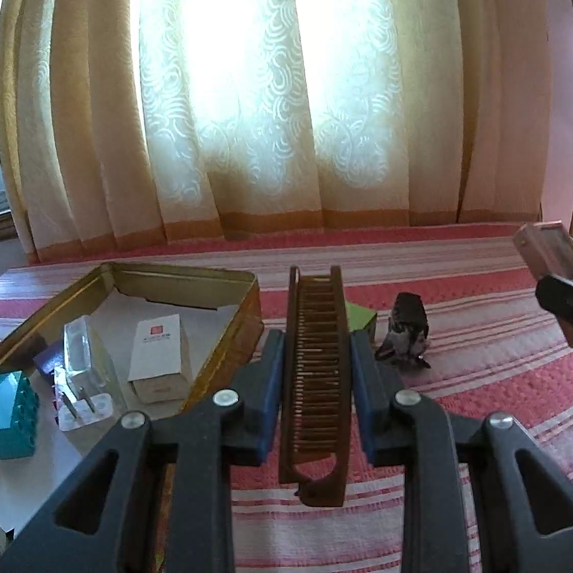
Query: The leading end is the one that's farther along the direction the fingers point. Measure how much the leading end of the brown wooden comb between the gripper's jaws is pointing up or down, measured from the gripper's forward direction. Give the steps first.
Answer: Ends: upper (320,265); lower (312,507)
Axis, lower to upper (right, down, forward): [0.09, -0.80, 0.59]
Fingers: [0.08, -0.34, 0.94]
Result: 34° up
